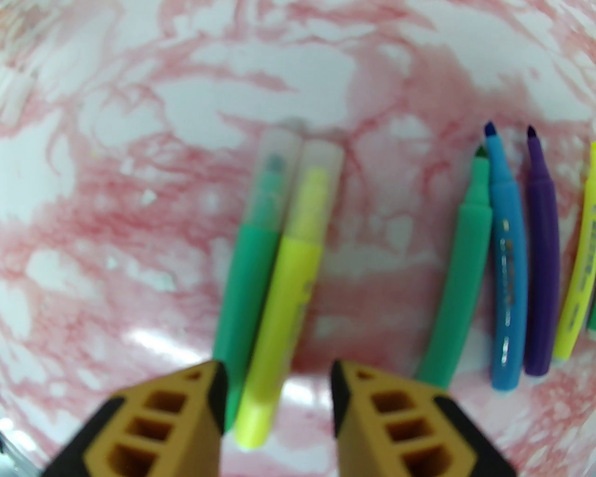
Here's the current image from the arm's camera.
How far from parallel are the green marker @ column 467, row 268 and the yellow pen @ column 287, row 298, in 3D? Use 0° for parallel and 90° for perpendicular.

4 deg

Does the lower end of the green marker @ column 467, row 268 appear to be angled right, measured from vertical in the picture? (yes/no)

No

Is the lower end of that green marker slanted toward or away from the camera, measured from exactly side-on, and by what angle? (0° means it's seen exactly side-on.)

0 deg

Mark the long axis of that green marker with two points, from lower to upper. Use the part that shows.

column 431, row 384 and column 481, row 146

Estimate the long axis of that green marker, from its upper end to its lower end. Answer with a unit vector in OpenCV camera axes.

(-0.20, 0.98, 0.02)

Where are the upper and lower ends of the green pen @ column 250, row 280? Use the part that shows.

column 283, row 127 and column 221, row 428

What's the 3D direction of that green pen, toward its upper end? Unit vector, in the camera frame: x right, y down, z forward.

(0.20, -0.98, 0.04)

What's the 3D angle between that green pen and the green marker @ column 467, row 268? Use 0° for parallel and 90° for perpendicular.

3 deg

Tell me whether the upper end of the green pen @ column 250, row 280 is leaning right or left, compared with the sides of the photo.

Right

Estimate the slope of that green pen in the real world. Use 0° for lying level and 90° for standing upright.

5 deg

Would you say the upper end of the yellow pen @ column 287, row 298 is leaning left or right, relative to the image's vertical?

Right

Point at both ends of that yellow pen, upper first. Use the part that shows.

column 326, row 140 and column 245, row 447

